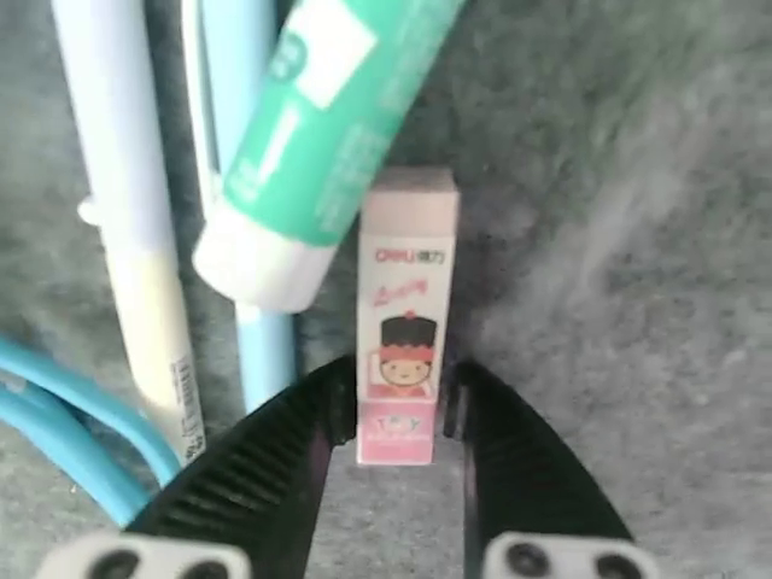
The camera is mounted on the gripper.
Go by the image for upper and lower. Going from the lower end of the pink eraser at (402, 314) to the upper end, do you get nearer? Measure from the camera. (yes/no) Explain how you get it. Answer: Ends: upper (413, 166); lower (391, 465)
Axis, lower to upper (right, down, forward): x=0.04, y=-0.85, z=-0.52
Result: Yes
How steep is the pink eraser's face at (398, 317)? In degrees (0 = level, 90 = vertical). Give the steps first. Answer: Normal (right, down, forward): x=-0.06, y=0.52, z=-0.85
Up: x=-0.06, y=0.49, z=-0.87
Result: 2 degrees
